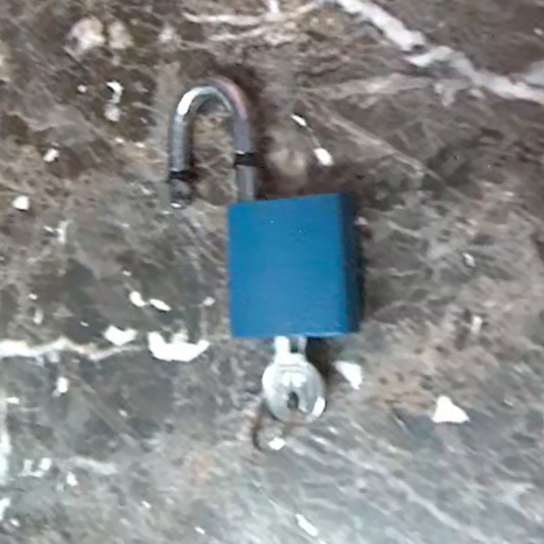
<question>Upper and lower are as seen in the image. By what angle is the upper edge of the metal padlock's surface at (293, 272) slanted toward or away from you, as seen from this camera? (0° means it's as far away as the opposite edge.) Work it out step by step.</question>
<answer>Normal (right, down, forward): x=-0.51, y=0.03, z=-0.86
Result: 2 deg toward me.</answer>
